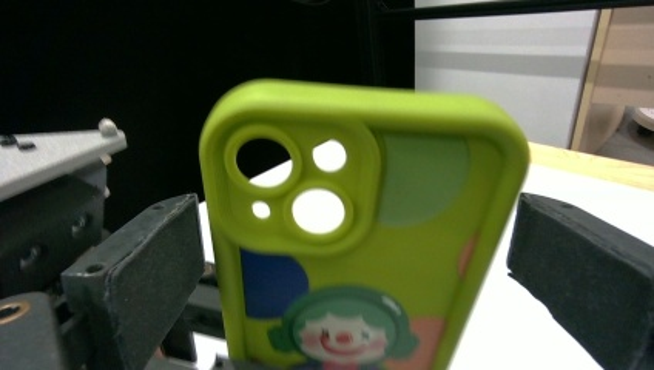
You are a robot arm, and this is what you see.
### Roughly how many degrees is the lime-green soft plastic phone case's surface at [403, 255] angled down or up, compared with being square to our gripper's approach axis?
10 deg down

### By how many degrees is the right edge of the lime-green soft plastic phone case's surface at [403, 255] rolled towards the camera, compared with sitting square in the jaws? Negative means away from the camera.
4

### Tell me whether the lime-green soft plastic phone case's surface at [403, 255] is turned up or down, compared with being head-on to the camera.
down

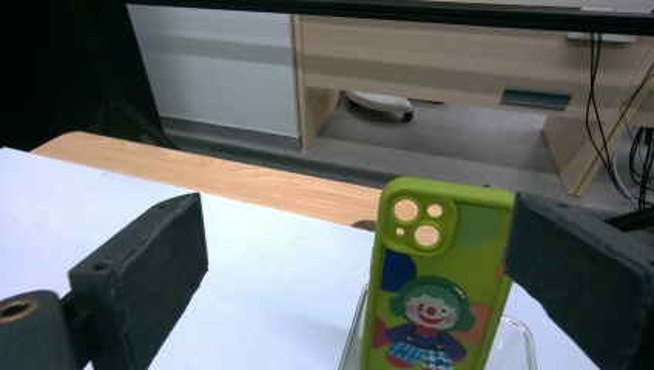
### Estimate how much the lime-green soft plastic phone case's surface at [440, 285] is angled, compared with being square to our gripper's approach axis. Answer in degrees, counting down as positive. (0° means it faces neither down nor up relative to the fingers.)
4

